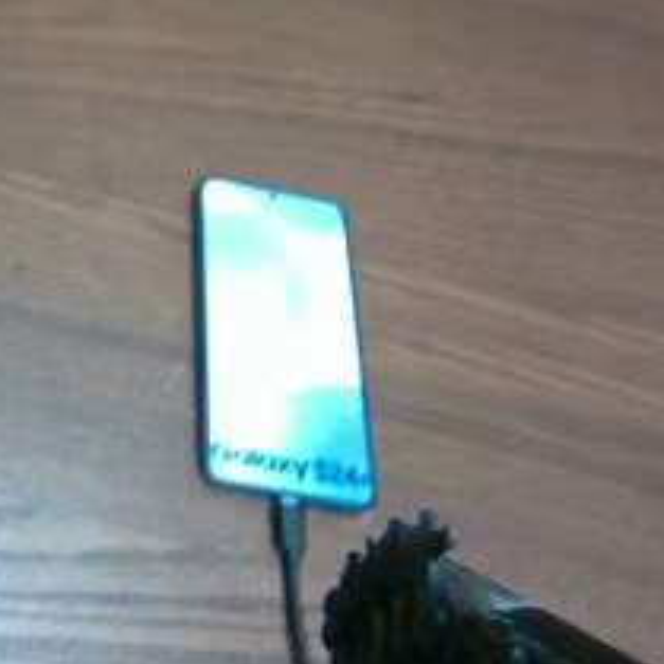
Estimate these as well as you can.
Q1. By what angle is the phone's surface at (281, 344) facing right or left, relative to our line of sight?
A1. 29 deg right

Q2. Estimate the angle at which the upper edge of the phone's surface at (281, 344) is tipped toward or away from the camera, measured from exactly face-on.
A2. 25 deg away from the camera

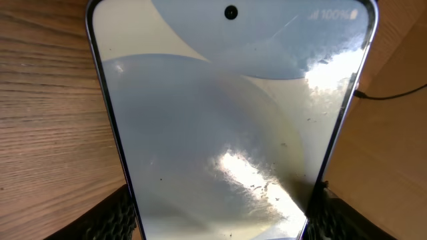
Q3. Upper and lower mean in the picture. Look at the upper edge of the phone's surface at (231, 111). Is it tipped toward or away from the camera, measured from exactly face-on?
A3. toward the camera

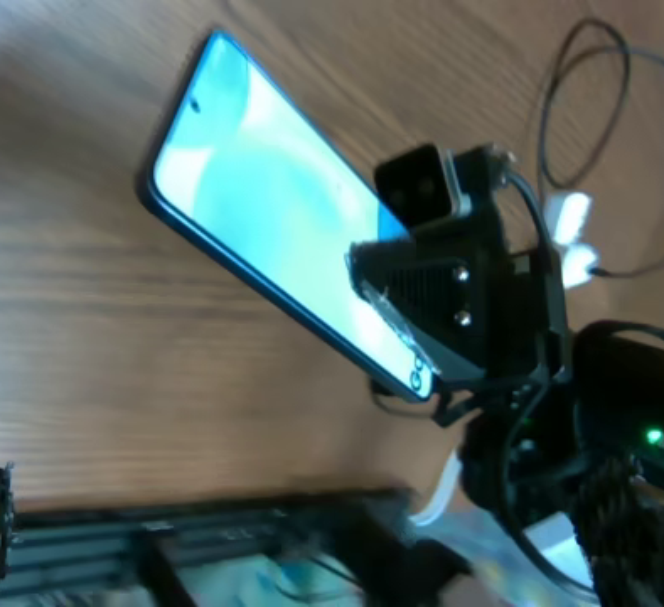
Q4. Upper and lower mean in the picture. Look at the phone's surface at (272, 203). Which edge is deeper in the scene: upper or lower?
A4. the upper edge

